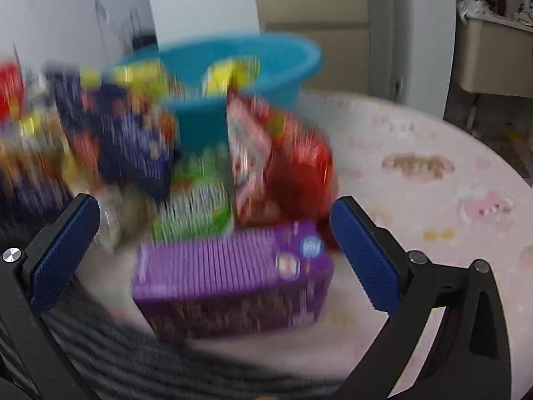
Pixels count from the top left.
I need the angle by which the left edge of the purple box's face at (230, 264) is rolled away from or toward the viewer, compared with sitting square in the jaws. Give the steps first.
Normal (right, down, forward): x=-0.02, y=-0.72, z=-0.70
Line between the fingertips: x=0.98, y=-0.03, z=0.19
Result: 8 degrees away
